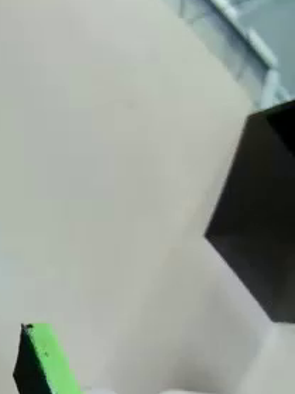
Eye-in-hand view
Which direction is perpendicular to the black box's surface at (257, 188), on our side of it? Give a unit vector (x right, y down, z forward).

(-0.63, -0.61, -0.49)

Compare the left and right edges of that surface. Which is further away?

left

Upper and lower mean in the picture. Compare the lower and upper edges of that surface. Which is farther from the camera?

upper

